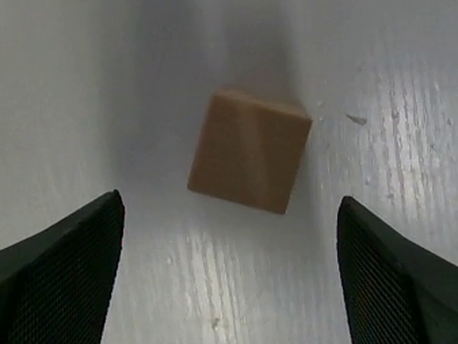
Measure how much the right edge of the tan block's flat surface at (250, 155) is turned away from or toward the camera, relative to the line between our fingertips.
2° toward

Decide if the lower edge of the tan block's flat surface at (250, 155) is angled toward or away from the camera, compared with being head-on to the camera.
away

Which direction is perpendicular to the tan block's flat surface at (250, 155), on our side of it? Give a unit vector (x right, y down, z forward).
(-0.08, 0.21, -0.97)

